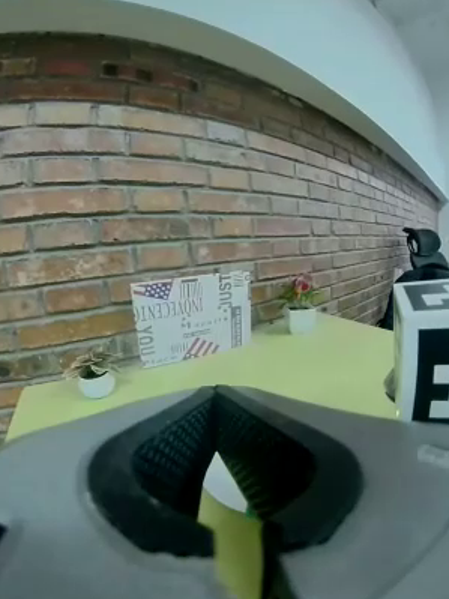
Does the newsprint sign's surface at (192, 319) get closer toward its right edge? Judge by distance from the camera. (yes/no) no
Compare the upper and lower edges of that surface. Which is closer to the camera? upper
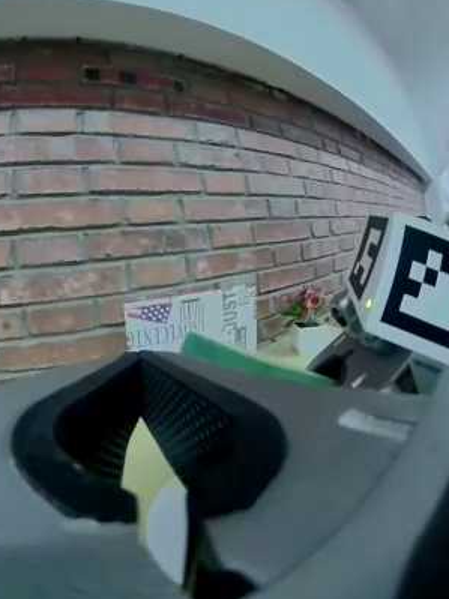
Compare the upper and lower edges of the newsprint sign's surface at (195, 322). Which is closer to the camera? upper
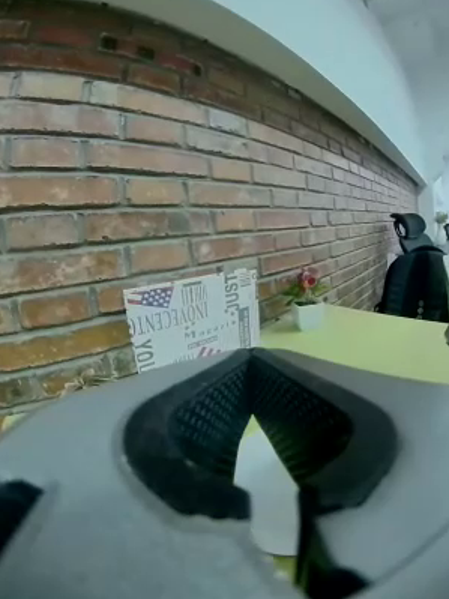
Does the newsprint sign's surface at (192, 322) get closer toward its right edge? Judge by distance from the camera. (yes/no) no
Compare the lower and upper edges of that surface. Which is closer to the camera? upper
